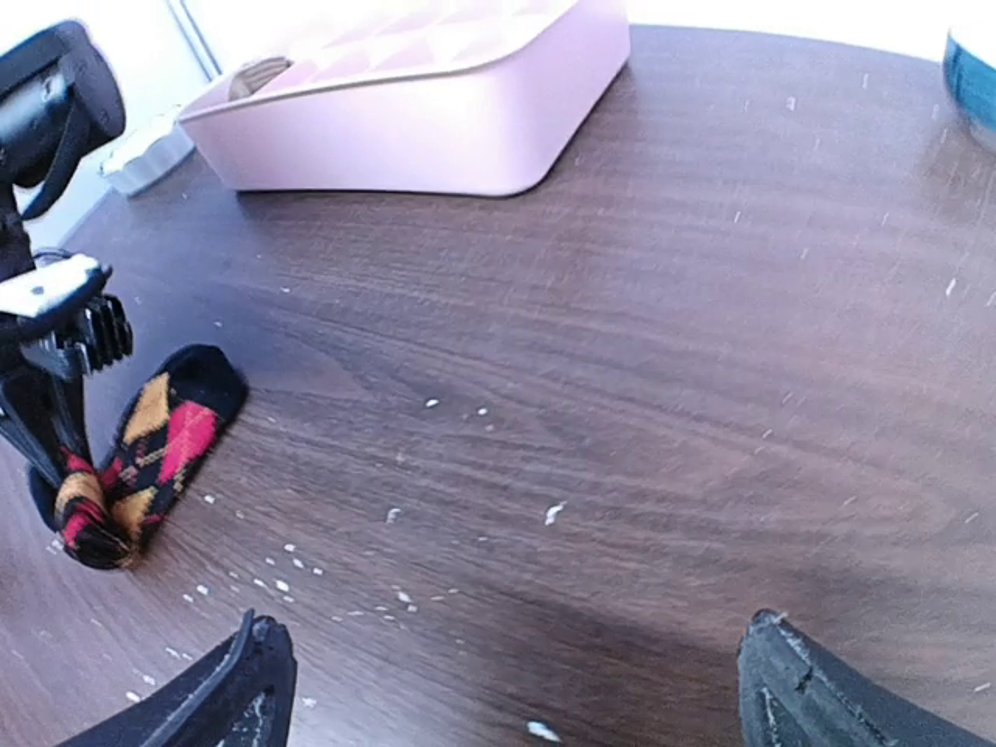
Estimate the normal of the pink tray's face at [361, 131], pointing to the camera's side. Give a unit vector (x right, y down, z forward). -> (-0.39, 0.84, -0.38)
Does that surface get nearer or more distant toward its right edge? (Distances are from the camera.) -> nearer
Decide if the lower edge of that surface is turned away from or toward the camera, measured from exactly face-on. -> away
